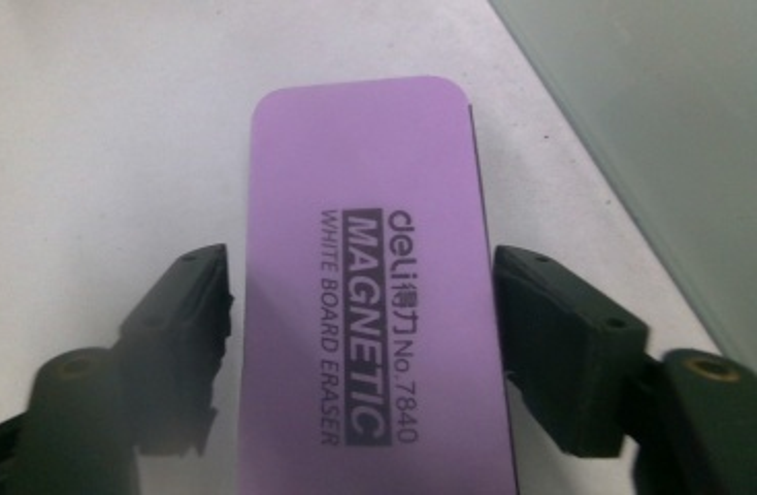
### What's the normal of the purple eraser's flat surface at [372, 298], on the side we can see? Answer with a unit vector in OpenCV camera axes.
x=-0.02, y=-0.30, z=-0.95

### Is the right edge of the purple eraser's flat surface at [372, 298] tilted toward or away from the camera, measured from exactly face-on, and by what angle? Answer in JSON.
{"direction": "toward", "degrees": 2}

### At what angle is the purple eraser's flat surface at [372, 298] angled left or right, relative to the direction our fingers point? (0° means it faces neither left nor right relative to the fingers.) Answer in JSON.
{"direction": "left", "degrees": 11}

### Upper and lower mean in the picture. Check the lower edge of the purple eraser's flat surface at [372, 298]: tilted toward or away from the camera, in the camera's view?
toward

